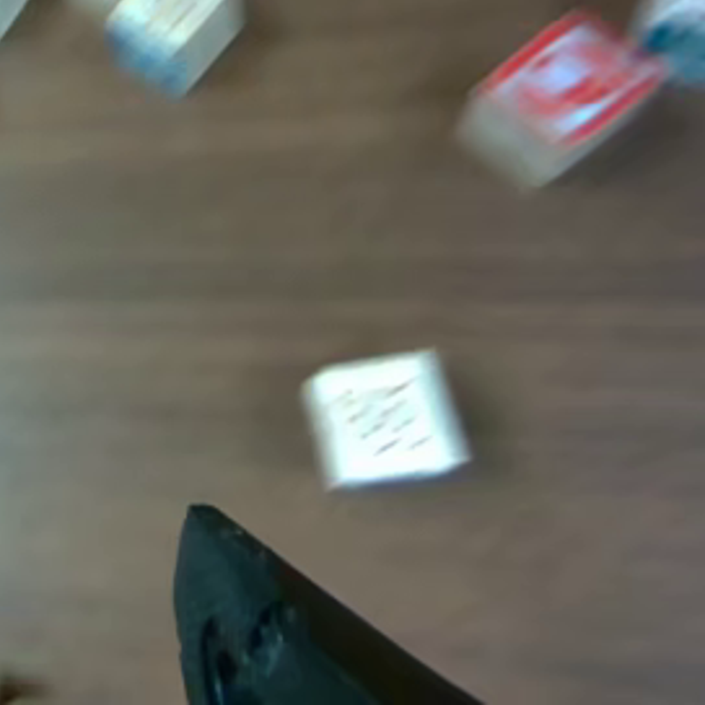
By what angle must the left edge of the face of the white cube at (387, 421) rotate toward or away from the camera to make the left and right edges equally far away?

Turn it away from the camera by 4°.

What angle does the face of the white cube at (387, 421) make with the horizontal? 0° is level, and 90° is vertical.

2°.

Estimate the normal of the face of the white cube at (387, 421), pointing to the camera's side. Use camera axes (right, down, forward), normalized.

[0.04, -0.19, -0.98]

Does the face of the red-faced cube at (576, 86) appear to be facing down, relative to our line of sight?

No.

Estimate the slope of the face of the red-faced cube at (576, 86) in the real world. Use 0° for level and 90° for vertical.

2°.

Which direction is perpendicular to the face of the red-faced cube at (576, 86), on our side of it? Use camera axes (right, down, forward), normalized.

[0.10, -0.16, -0.98]

